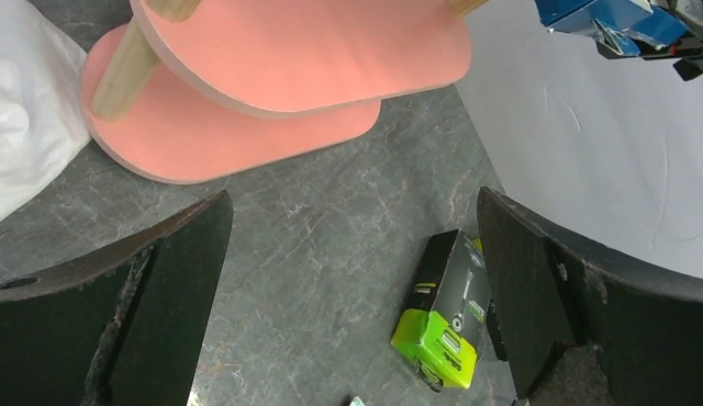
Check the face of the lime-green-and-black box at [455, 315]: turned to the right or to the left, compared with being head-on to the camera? Right.
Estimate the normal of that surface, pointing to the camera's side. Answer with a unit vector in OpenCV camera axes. [0.62, -0.24, -0.75]
